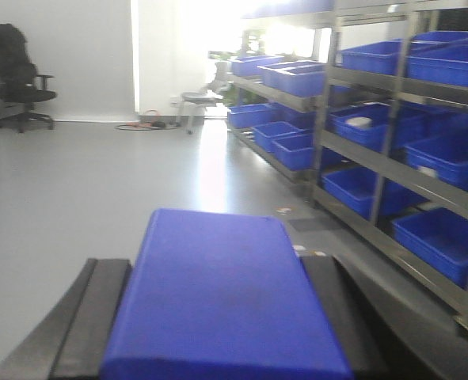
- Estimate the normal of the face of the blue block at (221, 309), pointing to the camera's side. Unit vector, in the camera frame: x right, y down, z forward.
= x=0.08, y=-0.90, z=-0.42
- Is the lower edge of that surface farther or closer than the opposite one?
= Closer.
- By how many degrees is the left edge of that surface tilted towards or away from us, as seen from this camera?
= Towards us by 6 degrees.
